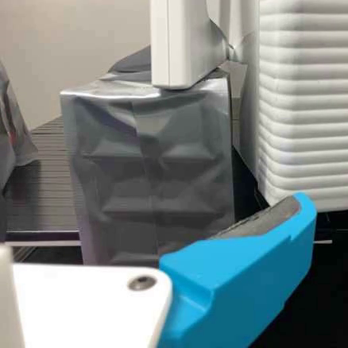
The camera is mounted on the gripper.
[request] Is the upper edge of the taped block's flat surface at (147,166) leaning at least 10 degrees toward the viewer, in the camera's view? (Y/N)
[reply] Y
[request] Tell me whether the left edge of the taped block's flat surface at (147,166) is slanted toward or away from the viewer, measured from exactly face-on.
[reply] away from the viewer
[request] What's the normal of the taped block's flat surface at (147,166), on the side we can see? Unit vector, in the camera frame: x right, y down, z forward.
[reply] x=-0.23, y=0.44, z=-0.87
